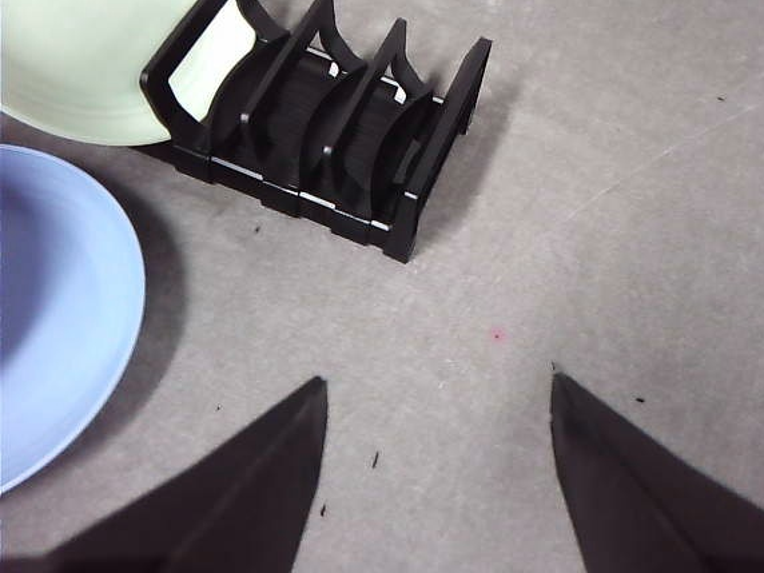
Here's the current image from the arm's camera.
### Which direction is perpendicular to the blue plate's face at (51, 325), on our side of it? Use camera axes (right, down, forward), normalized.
(0.01, -0.36, -0.93)

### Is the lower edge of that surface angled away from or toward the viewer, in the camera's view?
toward the viewer

